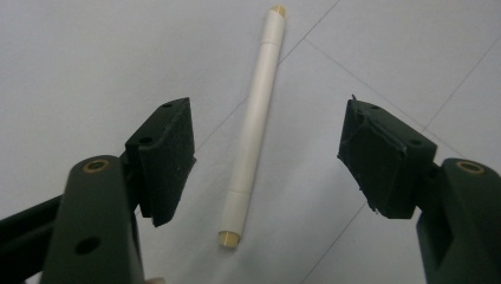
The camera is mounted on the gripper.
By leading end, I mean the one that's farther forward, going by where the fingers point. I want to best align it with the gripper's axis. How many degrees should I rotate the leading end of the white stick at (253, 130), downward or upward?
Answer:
Turn it 63 degrees down.
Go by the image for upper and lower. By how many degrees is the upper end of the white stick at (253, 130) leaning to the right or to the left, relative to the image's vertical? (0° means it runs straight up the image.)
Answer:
12 degrees right.
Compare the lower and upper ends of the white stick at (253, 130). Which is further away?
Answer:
Upper.
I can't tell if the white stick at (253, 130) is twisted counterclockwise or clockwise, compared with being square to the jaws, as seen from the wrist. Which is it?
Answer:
CW.
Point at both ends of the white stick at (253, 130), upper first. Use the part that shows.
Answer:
(279, 5) and (228, 249)
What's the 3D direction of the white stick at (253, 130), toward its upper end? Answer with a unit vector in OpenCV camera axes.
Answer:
[0.21, -0.96, 0.16]
